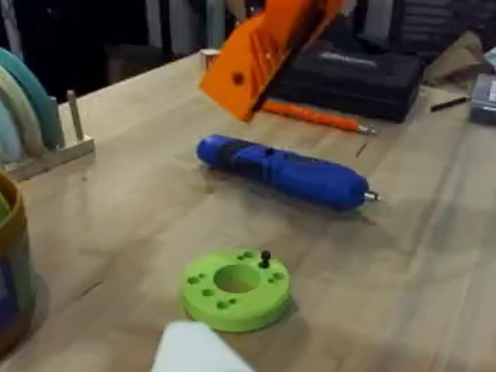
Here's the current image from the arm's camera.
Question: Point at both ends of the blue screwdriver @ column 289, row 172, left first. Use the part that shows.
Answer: column 198, row 143 and column 377, row 201

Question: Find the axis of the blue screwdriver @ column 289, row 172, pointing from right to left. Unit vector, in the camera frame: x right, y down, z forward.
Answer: [-0.82, -0.28, 0.50]

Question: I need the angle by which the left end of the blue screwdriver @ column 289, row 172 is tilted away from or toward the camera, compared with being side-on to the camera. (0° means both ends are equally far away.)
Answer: Away by 27 degrees

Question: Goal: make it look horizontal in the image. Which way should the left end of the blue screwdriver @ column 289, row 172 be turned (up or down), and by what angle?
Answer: Turn it down by 18 degrees

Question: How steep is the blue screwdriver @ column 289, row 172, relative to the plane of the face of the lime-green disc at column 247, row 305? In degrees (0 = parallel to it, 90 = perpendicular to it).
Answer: 1 degree

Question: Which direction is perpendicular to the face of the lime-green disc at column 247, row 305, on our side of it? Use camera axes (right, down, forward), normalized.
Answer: [0.02, -0.87, -0.49]

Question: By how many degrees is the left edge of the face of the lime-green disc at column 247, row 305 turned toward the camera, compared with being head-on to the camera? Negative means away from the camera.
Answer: 1

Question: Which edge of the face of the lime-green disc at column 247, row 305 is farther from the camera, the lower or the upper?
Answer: Upper

